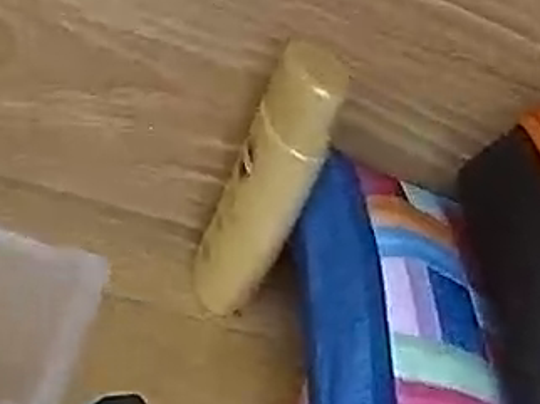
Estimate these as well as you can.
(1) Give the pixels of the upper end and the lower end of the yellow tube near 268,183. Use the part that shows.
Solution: 323,50 and 206,314
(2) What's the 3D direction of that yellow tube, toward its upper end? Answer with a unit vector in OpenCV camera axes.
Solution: (0.38, -0.79, -0.49)
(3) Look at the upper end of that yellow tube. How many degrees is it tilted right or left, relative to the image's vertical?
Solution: Right by 24 degrees.
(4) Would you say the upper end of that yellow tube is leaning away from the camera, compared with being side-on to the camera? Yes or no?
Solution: No.
